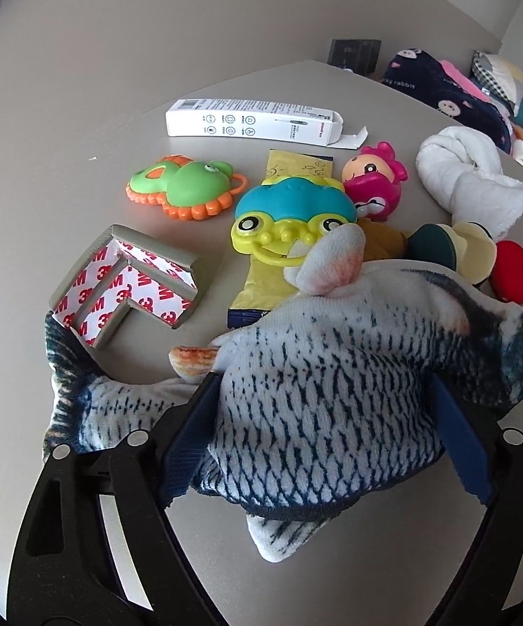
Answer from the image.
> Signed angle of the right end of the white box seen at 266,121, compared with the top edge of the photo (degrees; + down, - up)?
6
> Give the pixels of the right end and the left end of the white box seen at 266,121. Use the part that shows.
366,138 and 165,117
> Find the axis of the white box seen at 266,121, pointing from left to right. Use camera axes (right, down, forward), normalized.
[0.99, 0.14, -0.06]
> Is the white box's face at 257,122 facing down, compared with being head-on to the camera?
yes
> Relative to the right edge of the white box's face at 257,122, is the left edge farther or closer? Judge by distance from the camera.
farther
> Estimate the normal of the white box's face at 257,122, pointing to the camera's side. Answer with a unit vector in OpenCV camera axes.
[-0.15, 0.87, -0.48]
